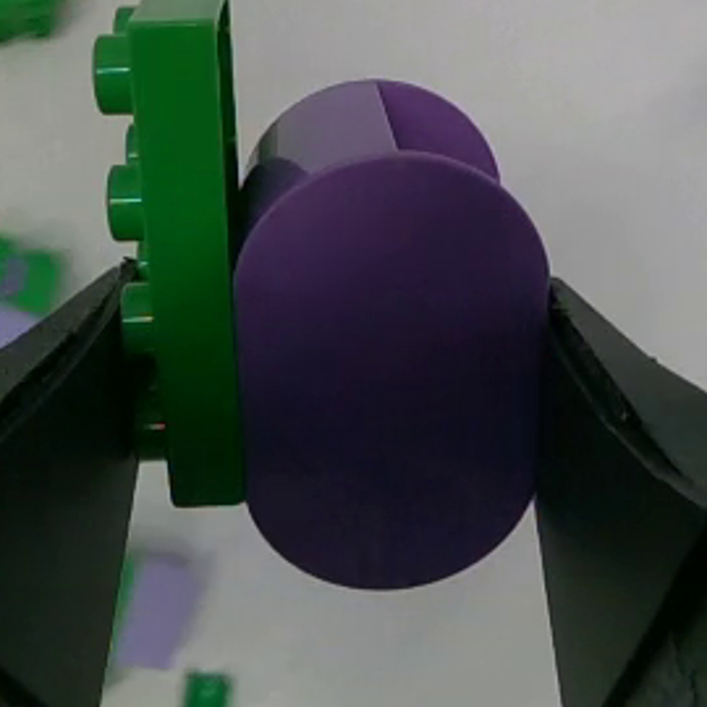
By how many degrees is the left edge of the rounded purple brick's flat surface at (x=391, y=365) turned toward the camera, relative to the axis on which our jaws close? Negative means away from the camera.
6
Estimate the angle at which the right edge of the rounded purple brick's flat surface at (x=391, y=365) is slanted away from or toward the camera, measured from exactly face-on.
7 degrees away.
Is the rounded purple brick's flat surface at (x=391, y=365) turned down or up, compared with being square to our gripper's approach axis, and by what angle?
33 degrees up.
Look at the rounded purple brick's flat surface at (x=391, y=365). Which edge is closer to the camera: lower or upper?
Upper.
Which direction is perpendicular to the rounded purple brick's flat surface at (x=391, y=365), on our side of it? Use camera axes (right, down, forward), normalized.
x=0.07, y=0.47, z=-0.88
